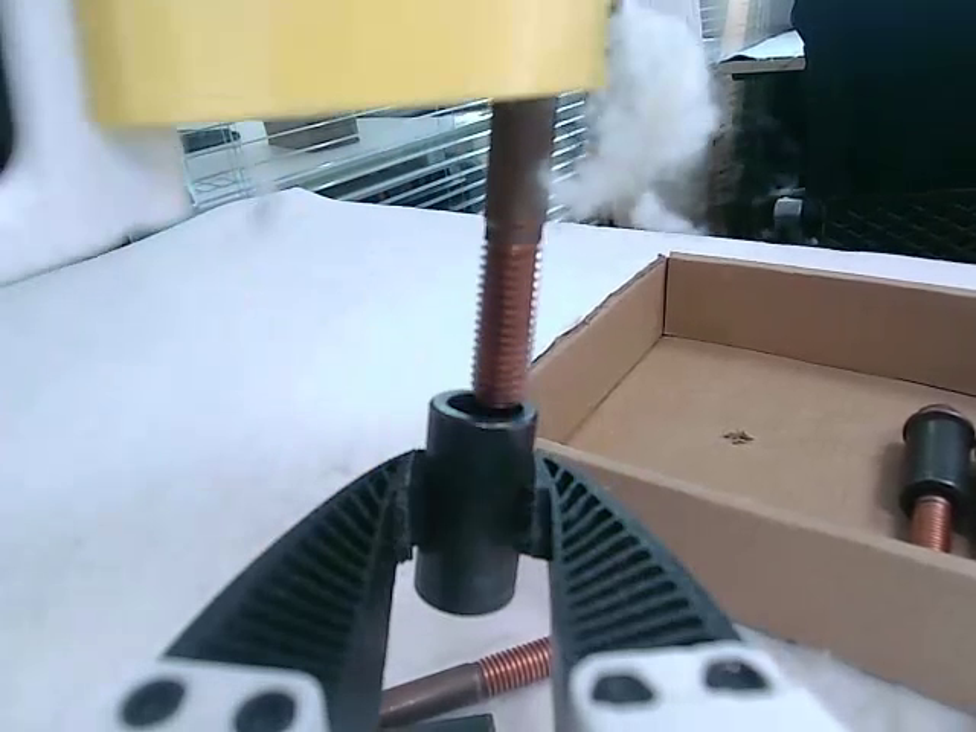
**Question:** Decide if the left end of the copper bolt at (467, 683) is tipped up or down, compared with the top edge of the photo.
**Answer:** Down

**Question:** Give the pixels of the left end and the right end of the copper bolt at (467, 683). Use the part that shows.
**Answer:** (377, 711) and (554, 655)

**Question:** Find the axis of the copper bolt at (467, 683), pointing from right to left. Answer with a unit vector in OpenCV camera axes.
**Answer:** x=-0.95, y=0.18, z=-0.25

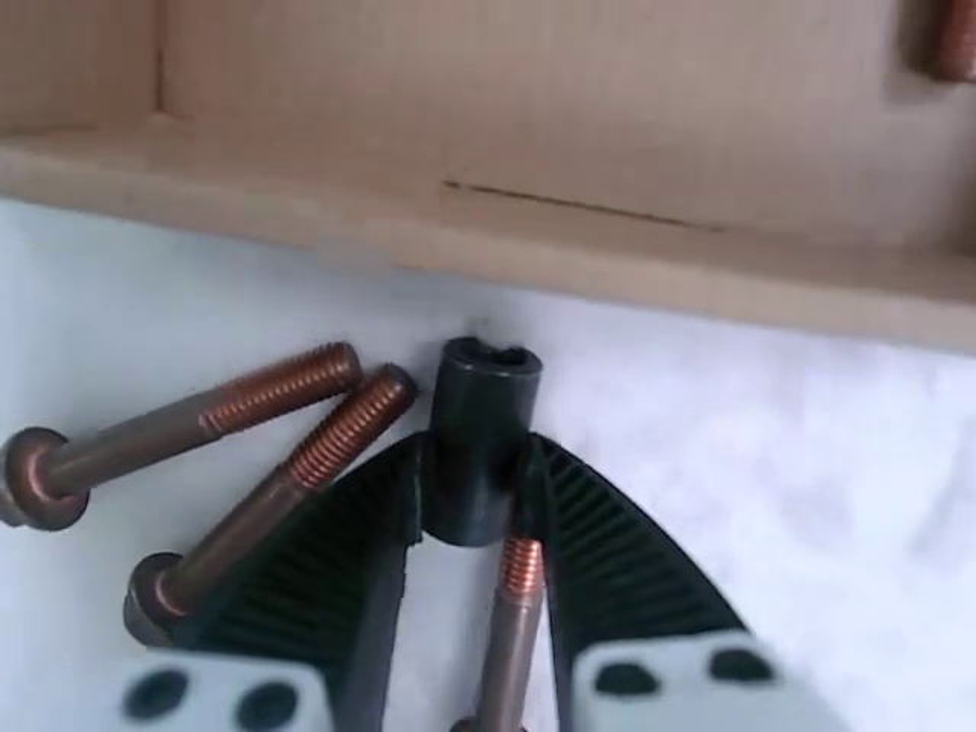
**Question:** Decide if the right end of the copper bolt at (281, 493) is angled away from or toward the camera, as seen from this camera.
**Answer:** Toward the camera

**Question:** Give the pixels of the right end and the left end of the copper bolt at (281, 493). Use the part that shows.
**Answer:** (408, 376) and (129, 633)

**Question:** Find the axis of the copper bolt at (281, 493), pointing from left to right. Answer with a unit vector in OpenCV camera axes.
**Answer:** x=0.72, y=-0.65, z=-0.23

